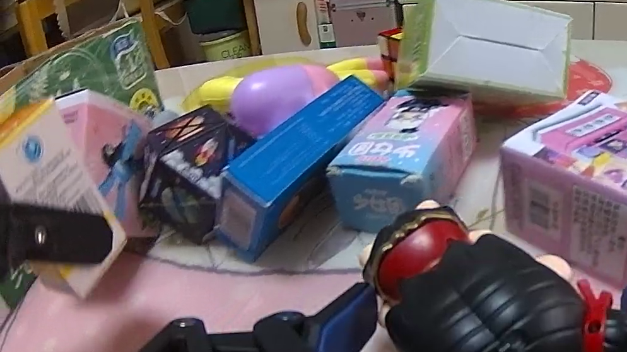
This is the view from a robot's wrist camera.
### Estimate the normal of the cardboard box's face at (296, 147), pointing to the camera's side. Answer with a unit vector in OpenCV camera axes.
x=0.31, y=-0.55, z=-0.77

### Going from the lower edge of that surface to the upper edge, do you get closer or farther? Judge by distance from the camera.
farther

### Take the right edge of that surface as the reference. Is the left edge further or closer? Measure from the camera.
closer

